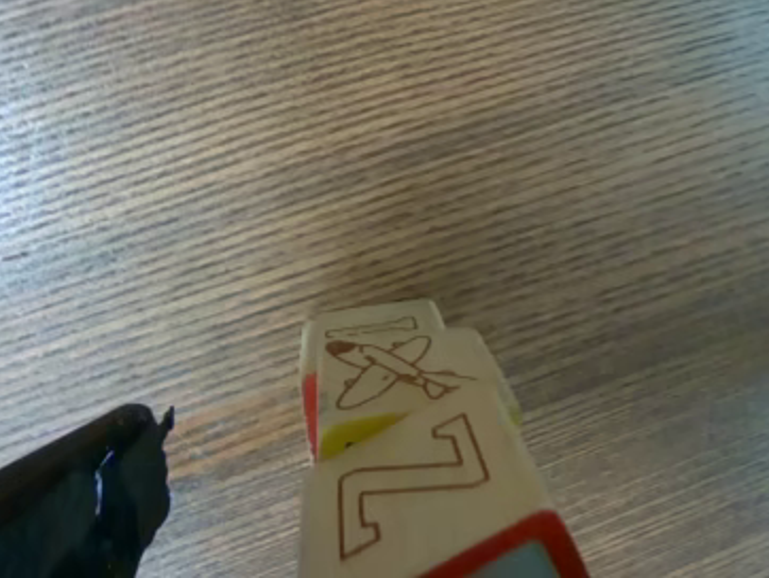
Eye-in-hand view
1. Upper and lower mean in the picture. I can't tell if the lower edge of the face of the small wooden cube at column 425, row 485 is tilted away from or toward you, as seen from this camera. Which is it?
Toward me
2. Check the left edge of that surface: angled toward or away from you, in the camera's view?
Away from me
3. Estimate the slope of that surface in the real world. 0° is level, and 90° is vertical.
87°
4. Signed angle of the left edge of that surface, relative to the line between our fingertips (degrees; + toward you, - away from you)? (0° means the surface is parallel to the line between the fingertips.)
-10
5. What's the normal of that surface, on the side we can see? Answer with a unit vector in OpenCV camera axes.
[-0.22, -0.90, -0.37]
